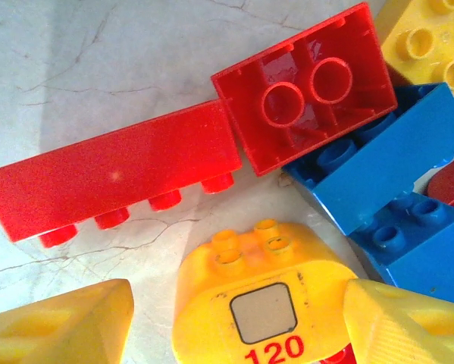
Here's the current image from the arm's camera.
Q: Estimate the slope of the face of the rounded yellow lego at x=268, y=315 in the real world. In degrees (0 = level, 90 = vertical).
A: 4 degrees
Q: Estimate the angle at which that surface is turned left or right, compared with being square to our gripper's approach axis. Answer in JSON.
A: {"direction": "right", "degrees": 7}
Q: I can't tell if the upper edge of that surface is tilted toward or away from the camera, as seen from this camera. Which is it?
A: toward
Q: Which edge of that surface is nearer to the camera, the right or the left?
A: left
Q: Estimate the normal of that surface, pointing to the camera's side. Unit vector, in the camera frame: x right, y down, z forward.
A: [0.09, 0.18, -0.98]
